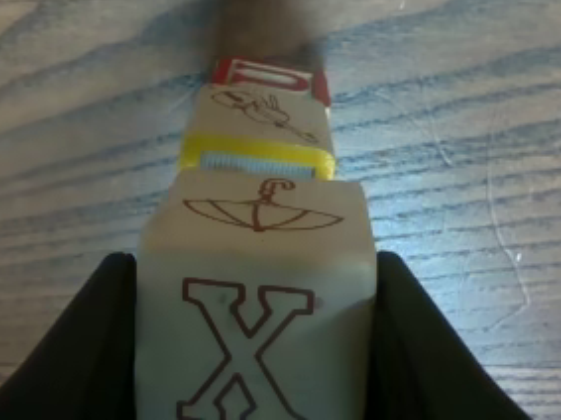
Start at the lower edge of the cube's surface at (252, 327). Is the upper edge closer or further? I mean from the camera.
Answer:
Closer
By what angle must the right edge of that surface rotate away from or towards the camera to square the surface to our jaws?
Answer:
Turn it away from the camera by 3°
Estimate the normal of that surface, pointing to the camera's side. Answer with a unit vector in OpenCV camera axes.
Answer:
x=0.02, y=0.30, z=-0.95
